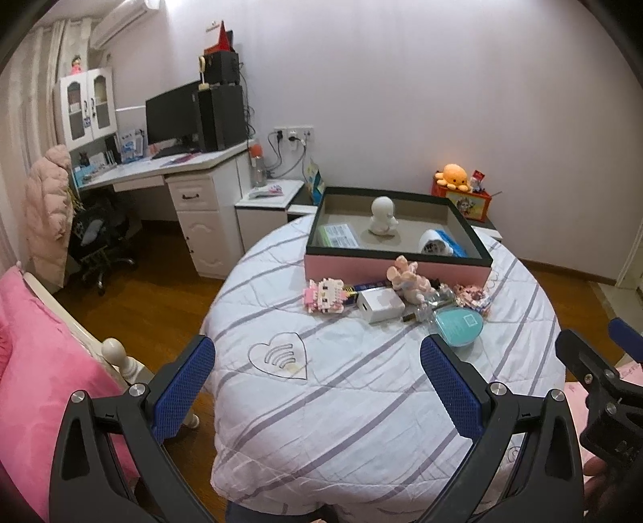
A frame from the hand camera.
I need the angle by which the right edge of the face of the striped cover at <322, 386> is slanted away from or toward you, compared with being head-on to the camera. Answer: 0°
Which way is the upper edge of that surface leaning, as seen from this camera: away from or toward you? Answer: away from me
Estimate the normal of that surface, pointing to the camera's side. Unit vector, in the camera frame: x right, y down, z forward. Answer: (-0.01, -0.79, -0.61)
